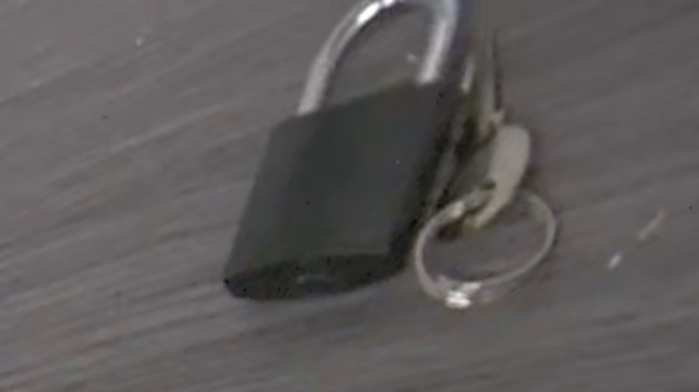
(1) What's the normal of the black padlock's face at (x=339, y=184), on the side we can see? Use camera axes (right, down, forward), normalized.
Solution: (-0.36, -0.56, -0.74)
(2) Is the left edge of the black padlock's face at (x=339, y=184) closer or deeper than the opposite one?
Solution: deeper
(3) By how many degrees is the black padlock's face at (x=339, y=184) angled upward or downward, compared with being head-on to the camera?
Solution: 38° upward
